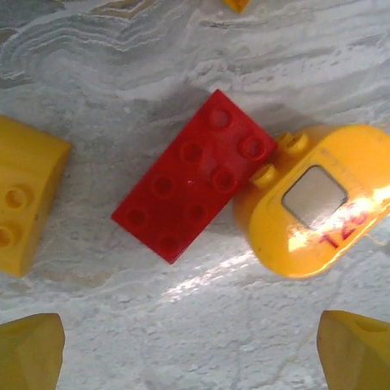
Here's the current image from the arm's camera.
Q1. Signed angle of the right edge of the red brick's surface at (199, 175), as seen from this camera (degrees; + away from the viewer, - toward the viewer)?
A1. 4

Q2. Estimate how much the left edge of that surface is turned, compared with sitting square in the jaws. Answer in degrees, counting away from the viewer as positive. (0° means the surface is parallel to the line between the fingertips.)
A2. -2

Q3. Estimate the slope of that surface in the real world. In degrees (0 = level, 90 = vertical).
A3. 3 deg

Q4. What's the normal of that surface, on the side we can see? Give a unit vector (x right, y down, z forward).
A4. (0.05, 0.15, -0.99)

